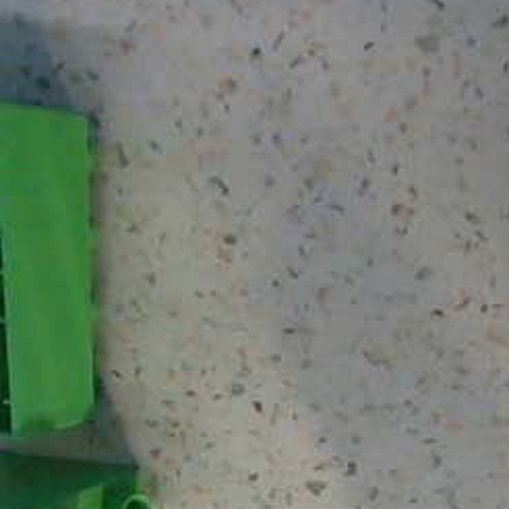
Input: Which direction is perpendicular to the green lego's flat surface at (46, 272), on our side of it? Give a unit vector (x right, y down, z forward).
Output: [0.81, 0.12, -0.57]
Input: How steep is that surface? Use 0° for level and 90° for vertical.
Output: 88°.
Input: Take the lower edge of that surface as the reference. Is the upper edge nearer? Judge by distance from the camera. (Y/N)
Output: Y
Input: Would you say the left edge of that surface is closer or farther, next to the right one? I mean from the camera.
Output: Closer.
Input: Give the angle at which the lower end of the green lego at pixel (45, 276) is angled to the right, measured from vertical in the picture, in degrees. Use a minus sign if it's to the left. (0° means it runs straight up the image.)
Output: 2
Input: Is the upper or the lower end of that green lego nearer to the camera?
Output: Upper.
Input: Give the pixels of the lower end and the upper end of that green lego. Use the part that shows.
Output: (50, 437) and (40, 106)
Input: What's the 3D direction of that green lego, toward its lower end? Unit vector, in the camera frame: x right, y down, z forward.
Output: [-0.07, 0.99, 0.11]
